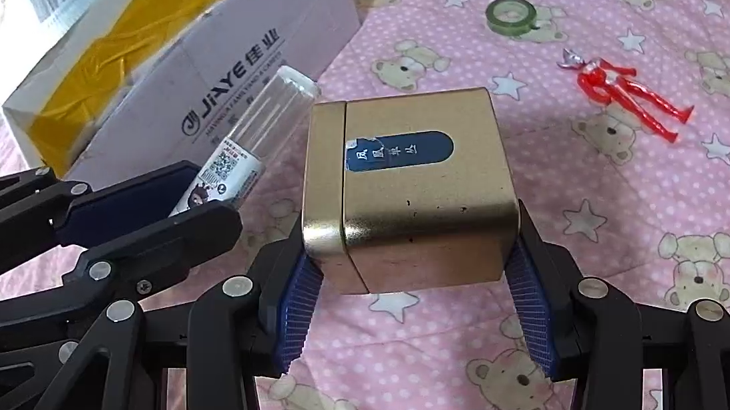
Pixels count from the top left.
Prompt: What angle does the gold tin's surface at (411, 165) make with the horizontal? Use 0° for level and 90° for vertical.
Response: 5°

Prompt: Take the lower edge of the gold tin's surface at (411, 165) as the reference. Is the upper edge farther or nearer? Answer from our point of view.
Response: farther

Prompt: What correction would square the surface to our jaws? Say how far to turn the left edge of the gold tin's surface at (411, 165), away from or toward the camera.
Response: turn it toward the camera by 5°

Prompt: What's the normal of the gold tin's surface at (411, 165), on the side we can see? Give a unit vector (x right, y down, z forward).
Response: (-0.18, -0.45, -0.88)

